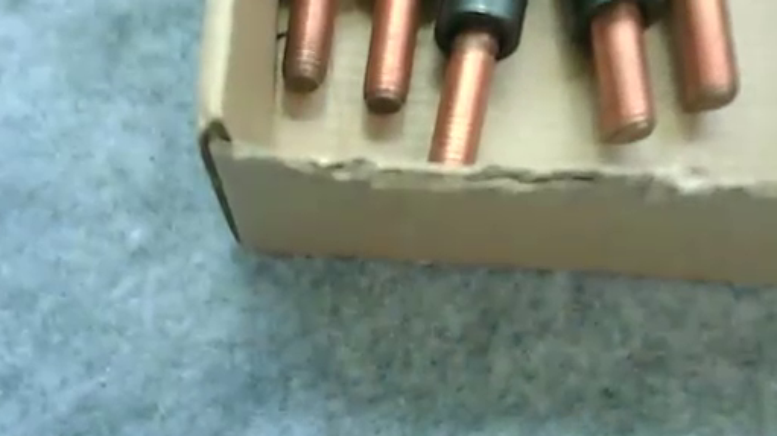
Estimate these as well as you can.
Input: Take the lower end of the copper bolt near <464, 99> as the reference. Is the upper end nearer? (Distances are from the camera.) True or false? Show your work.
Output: Ends: upper <479, 30>; lower <450, 164>
Axis, lower to upper (right, down, forward): [0.20, -0.96, 0.20]
Result: false
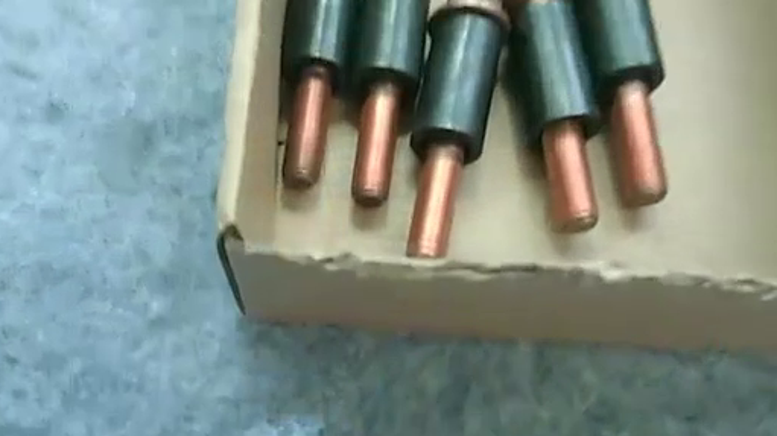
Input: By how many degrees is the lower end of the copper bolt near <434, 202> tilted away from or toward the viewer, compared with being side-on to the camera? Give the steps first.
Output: Ends: lower <421, 258>; upper <448, 143>
Axis, upper to lower (right, down, forward): [-0.21, 0.91, -0.35]
Result: 22° toward the viewer
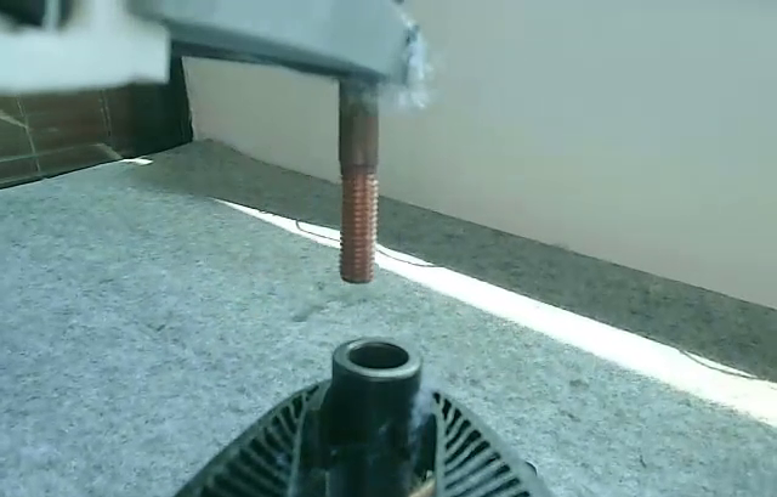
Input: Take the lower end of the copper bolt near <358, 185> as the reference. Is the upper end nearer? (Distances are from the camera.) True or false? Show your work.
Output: Ends: upper <357, 81>; lower <359, 282>
Axis, lower to upper (right, down, forward): [0.02, -0.95, -0.31]
Result: true
